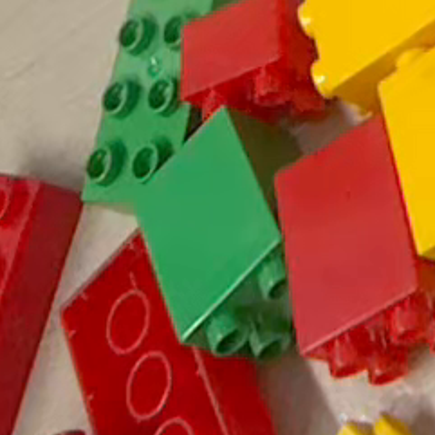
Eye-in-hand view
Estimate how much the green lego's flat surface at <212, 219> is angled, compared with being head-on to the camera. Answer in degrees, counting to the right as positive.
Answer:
-38
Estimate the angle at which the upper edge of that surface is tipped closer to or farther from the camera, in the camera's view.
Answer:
farther by 17 degrees
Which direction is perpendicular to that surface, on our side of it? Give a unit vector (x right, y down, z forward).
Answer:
x=-0.59, y=-0.23, z=-0.77
